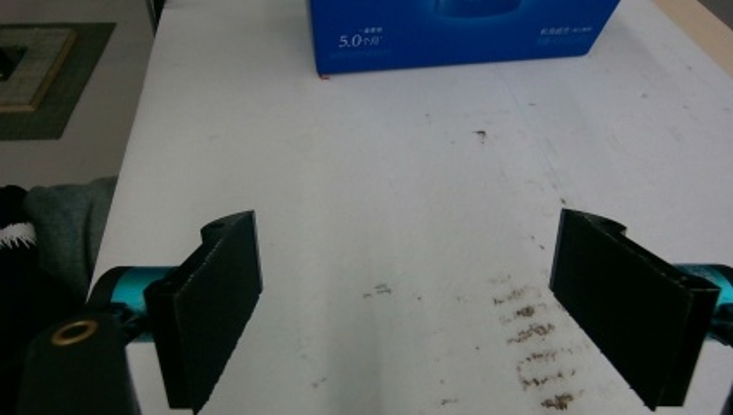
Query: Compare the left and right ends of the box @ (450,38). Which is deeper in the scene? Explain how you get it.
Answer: Ends: right (611,32); left (312,43)
Axis, left to right (right, down, forward): (0.99, -0.10, 0.14)
Result: Right.
